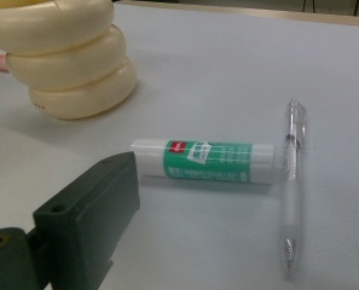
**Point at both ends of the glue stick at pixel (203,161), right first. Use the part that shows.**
(273,164) and (130,157)

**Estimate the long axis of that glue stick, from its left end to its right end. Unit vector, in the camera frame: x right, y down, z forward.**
x=0.93, y=0.04, z=-0.38

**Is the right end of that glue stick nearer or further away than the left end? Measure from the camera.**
nearer

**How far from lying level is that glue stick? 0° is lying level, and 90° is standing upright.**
0 degrees

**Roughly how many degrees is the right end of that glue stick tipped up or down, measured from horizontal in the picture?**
down by 3 degrees

